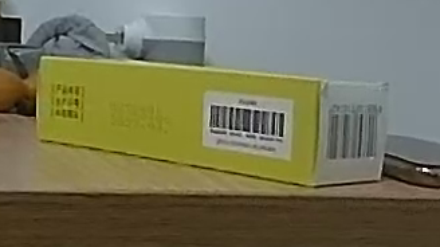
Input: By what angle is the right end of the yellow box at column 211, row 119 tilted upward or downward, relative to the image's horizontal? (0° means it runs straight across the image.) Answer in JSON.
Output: {"direction": "down", "degrees": 9}
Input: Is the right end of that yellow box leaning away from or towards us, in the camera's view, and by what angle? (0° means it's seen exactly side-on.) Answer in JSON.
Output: {"direction": "towards", "degrees": 40}
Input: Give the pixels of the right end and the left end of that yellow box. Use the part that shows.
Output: column 383, row 147 and column 38, row 94
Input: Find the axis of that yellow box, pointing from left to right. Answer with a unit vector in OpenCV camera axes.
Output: [0.78, 0.11, -0.62]
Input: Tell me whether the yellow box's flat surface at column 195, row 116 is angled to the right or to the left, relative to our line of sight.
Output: Left.
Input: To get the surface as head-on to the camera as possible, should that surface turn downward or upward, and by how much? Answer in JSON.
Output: {"turn": "down", "degrees": 1}
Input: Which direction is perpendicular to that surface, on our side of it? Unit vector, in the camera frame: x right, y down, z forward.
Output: [-0.64, -0.01, -0.77]
